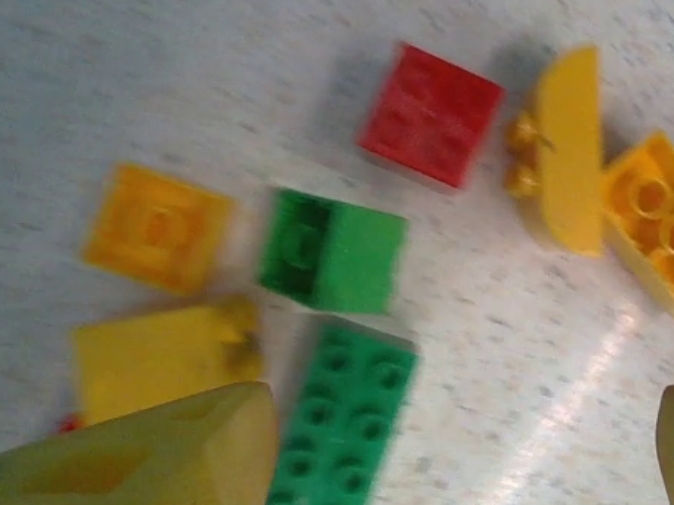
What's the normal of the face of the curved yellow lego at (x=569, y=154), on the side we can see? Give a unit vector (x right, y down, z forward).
x=-0.07, y=0.06, z=-1.00
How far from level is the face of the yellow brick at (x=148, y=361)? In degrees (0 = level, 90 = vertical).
2°
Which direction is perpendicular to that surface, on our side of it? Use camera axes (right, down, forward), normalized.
x=-0.06, y=0.06, z=-1.00
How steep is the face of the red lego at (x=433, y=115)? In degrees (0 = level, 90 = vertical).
1°
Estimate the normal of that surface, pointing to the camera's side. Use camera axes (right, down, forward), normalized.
x=-0.11, y=0.04, z=-0.99
